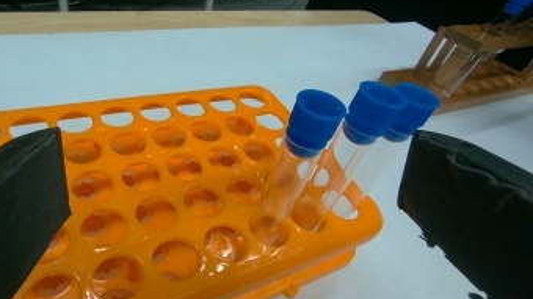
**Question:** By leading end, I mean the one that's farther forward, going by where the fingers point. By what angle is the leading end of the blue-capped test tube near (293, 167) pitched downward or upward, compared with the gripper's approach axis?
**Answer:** 64 degrees downward

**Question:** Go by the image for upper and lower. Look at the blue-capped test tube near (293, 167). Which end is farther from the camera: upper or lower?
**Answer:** the lower end

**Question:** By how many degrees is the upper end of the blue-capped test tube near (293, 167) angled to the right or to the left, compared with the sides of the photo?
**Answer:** 24 degrees to the right

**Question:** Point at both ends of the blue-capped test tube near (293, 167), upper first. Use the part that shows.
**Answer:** (326, 92) and (260, 242)

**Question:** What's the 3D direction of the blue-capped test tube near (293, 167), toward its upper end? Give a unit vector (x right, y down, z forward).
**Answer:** [0.23, -0.68, -0.70]

